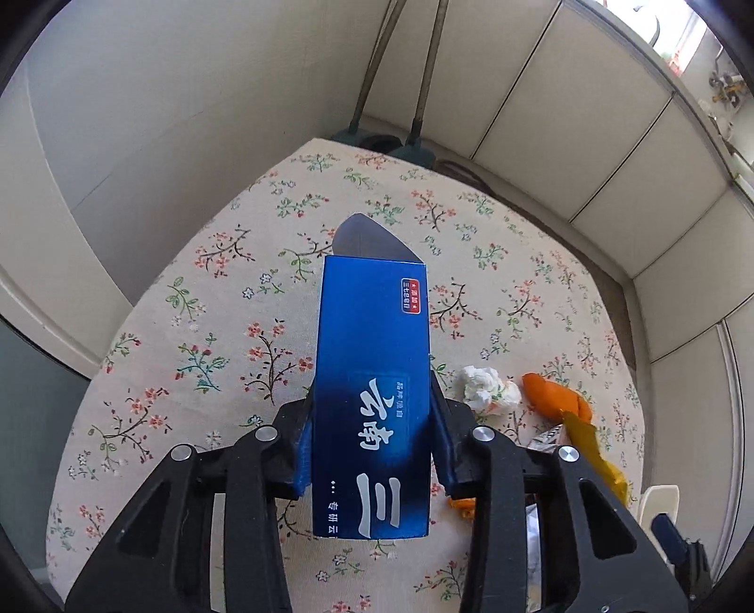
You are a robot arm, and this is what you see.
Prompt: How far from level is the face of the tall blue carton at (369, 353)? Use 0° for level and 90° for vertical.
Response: 14 deg

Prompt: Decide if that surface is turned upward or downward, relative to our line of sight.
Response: Upward

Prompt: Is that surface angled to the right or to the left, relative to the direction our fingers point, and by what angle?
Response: 7 deg to the right

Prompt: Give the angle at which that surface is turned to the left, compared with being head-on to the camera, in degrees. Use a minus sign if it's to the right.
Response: -6

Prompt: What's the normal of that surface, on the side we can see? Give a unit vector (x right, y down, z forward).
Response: x=0.12, y=-0.30, z=-0.95

